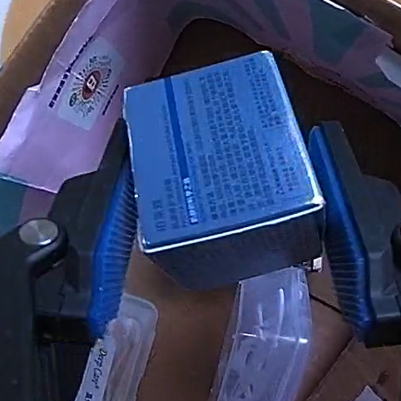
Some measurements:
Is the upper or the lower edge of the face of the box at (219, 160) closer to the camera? the lower edge
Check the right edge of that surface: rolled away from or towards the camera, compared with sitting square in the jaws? towards the camera
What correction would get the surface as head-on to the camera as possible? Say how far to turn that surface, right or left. turn it 11 degrees right
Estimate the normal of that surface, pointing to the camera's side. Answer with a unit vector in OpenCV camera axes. (-0.20, -0.32, -0.93)
